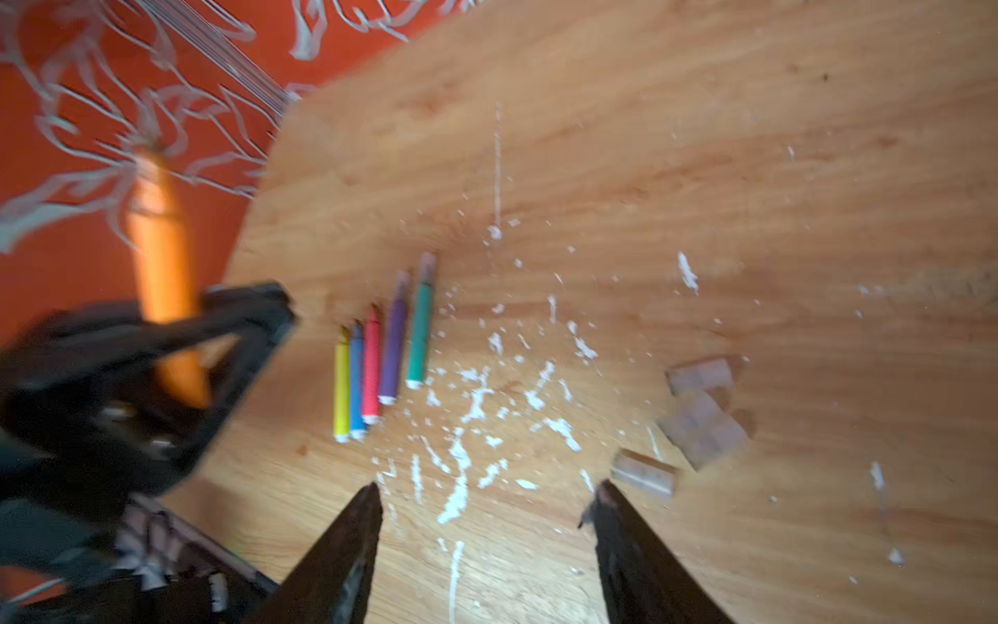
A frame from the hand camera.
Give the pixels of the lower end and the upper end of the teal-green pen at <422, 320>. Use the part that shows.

<415, 389> and <429, 252>

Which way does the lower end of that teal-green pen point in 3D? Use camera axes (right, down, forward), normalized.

[-0.02, 0.94, -0.35]

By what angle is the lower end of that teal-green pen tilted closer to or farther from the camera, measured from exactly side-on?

closer by 19 degrees

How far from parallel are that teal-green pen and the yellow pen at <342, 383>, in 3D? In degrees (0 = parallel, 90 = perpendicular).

15 degrees

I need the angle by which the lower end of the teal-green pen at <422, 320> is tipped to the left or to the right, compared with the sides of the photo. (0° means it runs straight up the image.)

left by 6 degrees

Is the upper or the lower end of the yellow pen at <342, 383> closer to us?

lower

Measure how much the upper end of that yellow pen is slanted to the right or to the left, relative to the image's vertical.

right by 1 degree

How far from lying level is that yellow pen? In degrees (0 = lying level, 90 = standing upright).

1 degree

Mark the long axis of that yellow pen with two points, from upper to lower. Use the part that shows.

<342, 326> and <341, 442>

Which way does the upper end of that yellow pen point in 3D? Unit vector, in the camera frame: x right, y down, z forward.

[-0.20, -0.87, 0.44]

